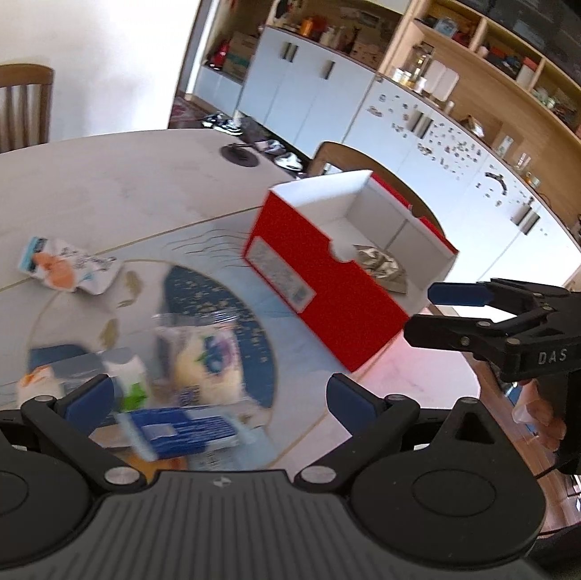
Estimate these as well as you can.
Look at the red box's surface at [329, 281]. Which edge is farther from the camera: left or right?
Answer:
the left edge
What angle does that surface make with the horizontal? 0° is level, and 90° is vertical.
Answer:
89 degrees
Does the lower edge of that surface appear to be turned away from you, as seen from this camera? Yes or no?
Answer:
yes
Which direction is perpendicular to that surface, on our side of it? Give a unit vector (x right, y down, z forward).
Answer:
[-0.59, 0.34, -0.73]
